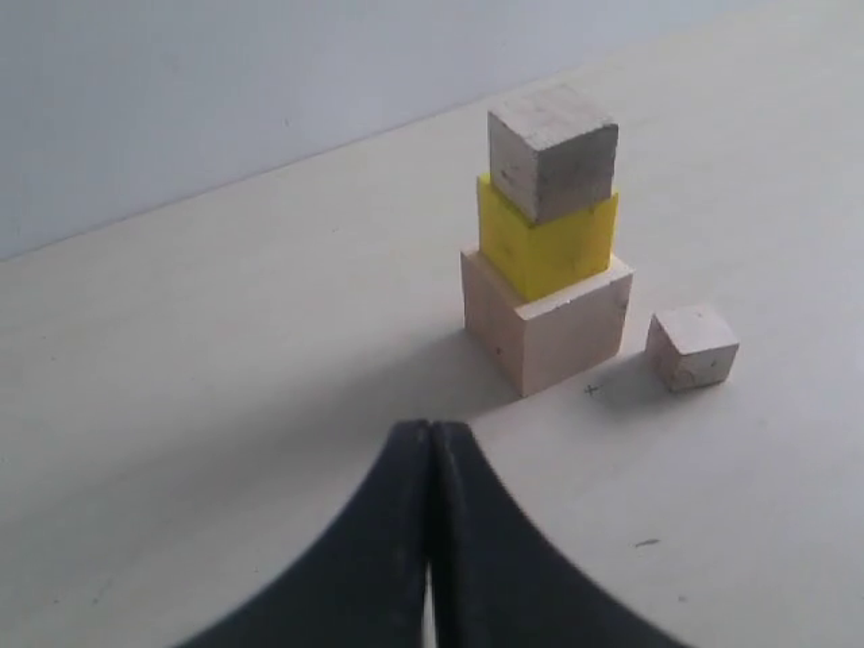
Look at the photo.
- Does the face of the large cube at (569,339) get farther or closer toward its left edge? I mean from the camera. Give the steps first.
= Normal (right, down, forward): x=0.45, y=0.62, z=-0.64
Result: Closer.
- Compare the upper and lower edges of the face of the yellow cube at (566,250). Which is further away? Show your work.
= Normal (right, down, forward): x=0.43, y=0.64, z=-0.64
Result: The lower edge.
